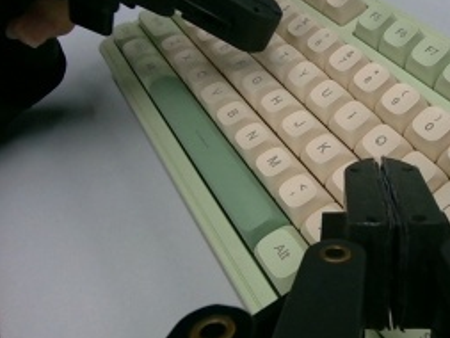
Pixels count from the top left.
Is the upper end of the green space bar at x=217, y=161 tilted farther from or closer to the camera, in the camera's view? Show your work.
Ends: upper x=157, y=79; lower x=271, y=236
Axis, lower to upper (right, down, forward): (-0.42, -0.60, 0.68)
Result: farther from the camera
